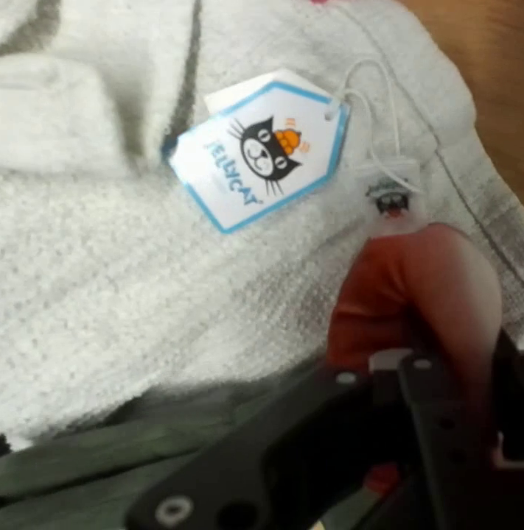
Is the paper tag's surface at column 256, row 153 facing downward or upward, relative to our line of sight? Down
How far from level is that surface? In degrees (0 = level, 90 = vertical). 12 deg
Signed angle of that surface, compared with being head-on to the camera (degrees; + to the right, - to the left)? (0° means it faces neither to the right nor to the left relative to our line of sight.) 1
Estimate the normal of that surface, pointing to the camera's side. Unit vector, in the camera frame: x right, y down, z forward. [0.03, 0.36, -0.93]
